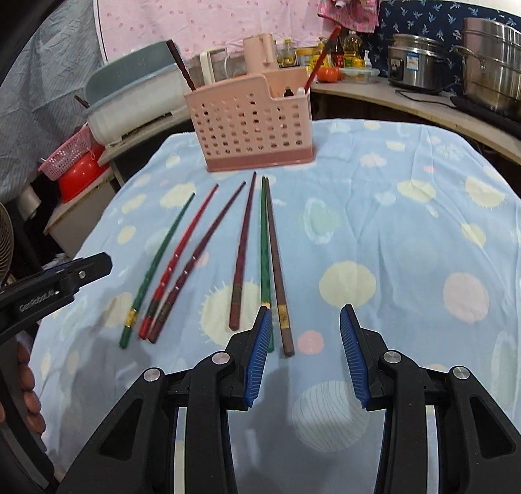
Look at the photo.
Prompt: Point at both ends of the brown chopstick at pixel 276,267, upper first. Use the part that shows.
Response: 266,177 and 289,356

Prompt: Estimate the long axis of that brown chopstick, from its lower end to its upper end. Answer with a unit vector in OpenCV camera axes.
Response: x=-0.05, y=-0.70, z=0.71

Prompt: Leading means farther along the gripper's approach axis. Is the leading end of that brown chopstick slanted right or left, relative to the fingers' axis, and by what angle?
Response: Left by 12°

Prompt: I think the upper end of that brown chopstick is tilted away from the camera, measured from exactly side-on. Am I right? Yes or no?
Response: Yes

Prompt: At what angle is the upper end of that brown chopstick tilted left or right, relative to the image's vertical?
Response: Left by 7°

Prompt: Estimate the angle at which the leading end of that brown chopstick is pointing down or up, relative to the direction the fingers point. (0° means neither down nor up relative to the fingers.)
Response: Up by 33°

